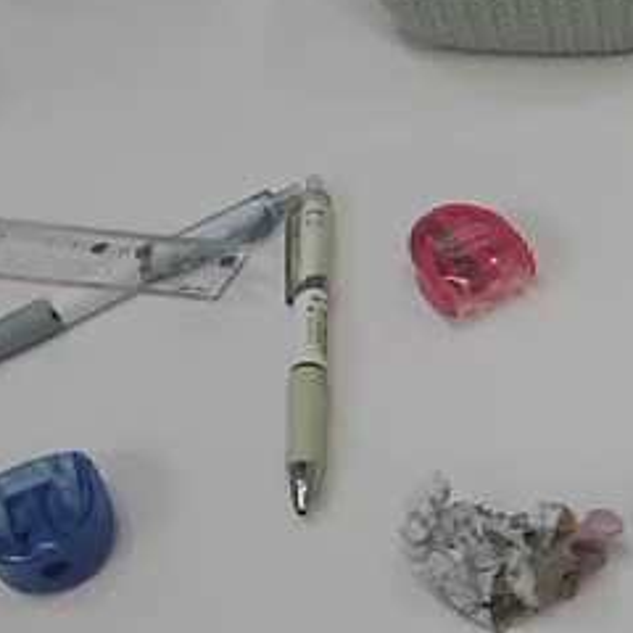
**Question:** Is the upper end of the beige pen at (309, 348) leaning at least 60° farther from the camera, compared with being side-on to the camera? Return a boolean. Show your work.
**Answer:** Ends: upper (311, 177); lower (307, 515)
Axis, lower to upper (right, down, forward): x=0.02, y=-0.73, z=0.69
Result: false

